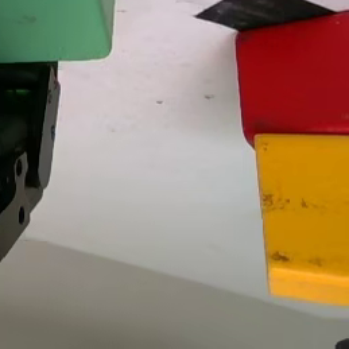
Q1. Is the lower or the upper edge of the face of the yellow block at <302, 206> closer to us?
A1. The lower edge.

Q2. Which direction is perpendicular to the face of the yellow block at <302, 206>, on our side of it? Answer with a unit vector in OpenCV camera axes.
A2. x=-0.11, y=-0.31, z=-0.95

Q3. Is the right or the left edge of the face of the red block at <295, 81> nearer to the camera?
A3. The right edge.

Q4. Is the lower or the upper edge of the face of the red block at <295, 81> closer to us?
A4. The lower edge.

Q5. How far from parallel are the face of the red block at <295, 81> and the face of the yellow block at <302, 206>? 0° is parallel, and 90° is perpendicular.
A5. 10 degrees.

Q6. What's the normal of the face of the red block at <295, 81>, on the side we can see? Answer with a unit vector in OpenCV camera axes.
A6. x=-0.28, y=-0.33, z=-0.90

